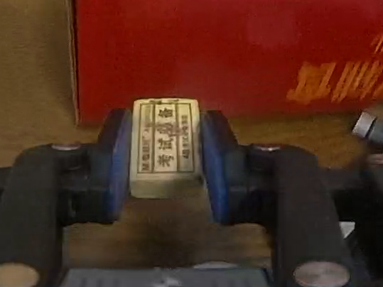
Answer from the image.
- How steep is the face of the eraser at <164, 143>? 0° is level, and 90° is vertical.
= 9°
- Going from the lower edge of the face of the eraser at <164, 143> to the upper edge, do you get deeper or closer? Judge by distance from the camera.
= deeper
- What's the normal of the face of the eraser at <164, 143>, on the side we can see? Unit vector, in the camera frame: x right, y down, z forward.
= [0.01, -0.56, -0.83]
